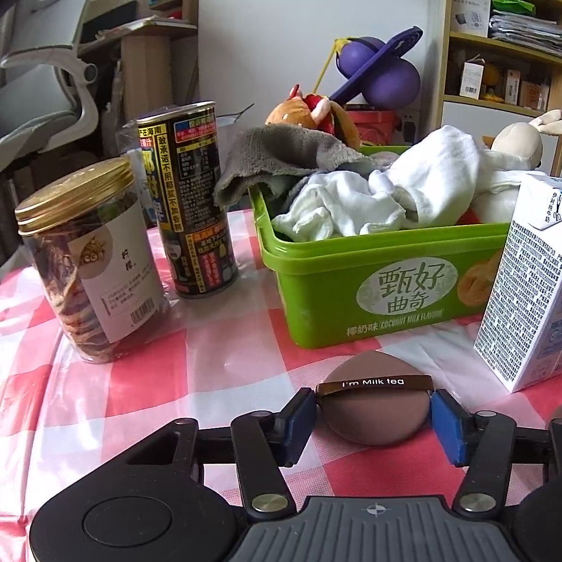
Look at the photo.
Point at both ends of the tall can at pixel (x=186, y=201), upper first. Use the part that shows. (x=169, y=109) and (x=212, y=293)
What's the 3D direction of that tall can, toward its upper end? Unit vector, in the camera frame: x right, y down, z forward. [-0.16, -0.83, -0.54]
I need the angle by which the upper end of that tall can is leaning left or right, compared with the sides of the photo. Left by 13 degrees.
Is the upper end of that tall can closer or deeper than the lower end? Closer.
